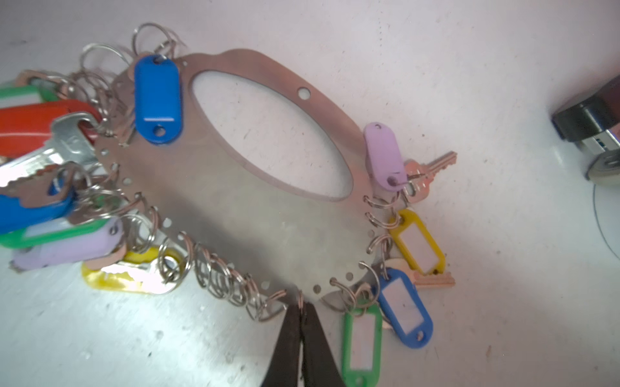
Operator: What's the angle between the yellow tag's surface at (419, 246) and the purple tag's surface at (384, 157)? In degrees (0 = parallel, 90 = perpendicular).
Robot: 12 deg
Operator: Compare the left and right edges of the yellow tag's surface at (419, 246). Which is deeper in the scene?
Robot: right
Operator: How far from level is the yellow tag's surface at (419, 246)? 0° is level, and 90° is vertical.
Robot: 3 deg
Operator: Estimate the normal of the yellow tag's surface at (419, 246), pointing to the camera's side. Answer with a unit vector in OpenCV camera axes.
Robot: (0.26, -0.09, -0.96)
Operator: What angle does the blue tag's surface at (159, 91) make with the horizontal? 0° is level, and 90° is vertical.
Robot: 4 deg
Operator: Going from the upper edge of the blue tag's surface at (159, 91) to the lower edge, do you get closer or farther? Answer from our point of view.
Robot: closer
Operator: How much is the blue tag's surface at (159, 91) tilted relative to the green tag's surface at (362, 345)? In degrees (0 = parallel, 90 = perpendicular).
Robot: 4 deg
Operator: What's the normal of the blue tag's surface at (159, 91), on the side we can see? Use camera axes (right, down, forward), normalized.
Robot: (0.27, -0.18, -0.95)
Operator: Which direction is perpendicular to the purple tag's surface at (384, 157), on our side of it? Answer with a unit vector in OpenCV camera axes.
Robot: (0.14, -0.27, -0.95)
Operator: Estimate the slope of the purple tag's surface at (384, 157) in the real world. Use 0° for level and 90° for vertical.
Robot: 9 deg
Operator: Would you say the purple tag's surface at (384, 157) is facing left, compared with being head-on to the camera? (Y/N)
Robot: N
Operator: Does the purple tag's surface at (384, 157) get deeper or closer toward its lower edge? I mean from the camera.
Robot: closer
